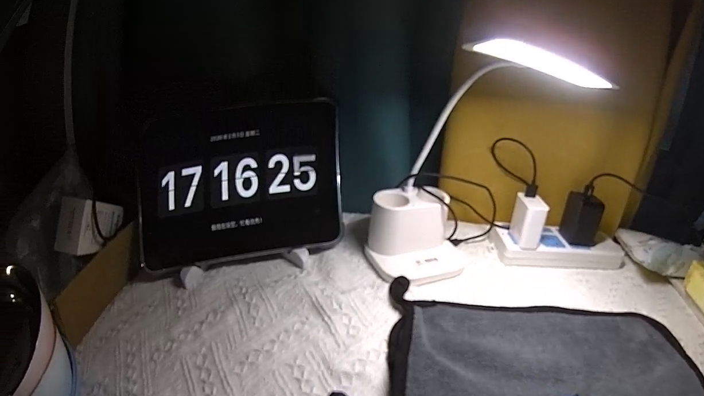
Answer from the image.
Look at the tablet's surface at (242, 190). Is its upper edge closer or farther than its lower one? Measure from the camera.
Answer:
Farther
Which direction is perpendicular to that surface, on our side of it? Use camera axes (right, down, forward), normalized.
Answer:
[0.20, -0.13, -0.97]
